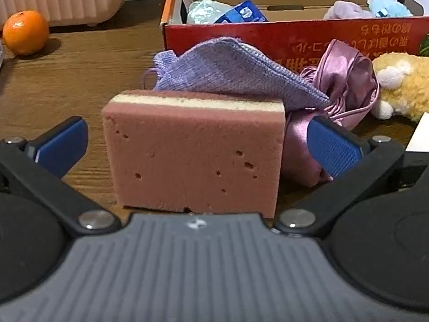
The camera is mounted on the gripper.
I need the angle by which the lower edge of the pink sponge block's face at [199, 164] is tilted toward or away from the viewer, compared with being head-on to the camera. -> 34 degrees away from the viewer.
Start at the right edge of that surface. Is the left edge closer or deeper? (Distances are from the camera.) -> Deeper.
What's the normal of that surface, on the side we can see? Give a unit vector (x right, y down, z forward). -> (-0.13, 0.54, -0.83)
